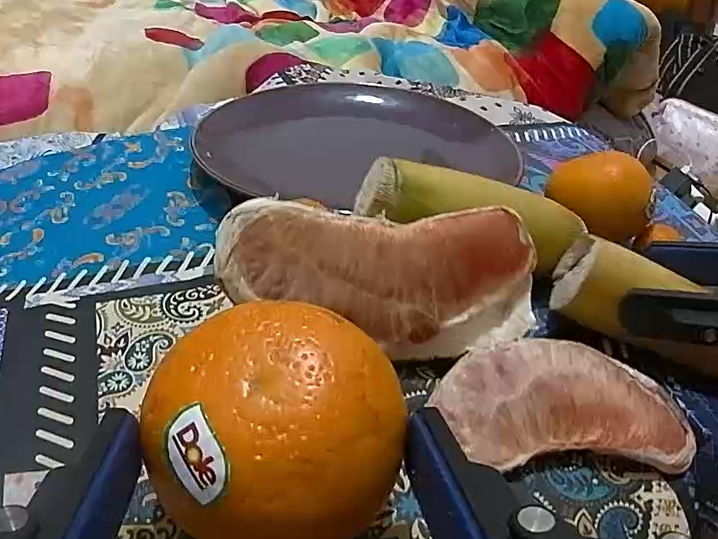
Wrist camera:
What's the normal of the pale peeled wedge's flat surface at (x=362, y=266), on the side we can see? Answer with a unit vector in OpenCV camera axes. [0.02, 0.07, -1.00]
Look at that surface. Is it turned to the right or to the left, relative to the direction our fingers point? left
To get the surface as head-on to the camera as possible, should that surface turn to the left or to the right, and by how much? turn it left by 1°
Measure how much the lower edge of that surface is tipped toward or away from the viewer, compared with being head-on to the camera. away by 4°
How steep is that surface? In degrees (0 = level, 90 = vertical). 58°
